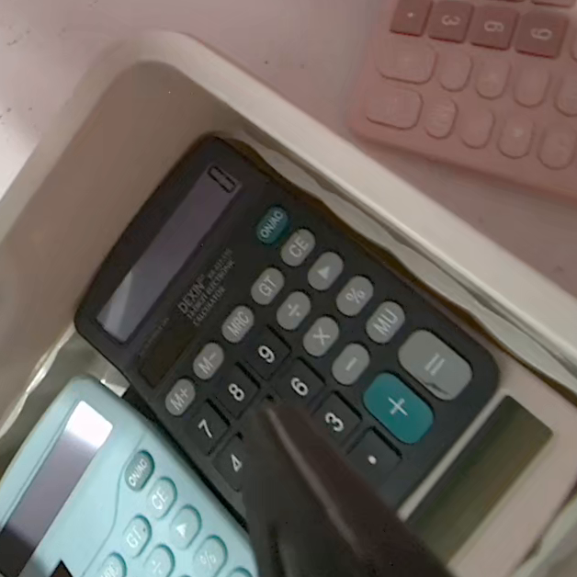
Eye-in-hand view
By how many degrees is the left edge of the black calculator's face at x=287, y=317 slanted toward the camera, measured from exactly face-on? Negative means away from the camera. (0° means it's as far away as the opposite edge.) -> -10
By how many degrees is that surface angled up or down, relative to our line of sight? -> 5° down.
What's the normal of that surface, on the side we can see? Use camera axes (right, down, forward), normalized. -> x=-0.17, y=0.04, z=-0.98
